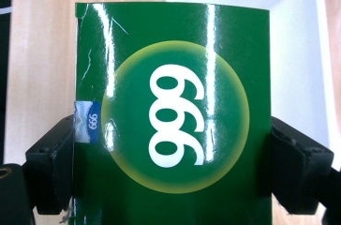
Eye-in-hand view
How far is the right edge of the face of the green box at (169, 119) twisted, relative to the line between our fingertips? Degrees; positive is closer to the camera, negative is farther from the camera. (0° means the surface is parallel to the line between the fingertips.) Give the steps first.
Normal (right, down, forward): x=0.13, y=-0.01, z=-0.99
Line between the fingertips: x=0.99, y=0.01, z=0.10
Result: -1

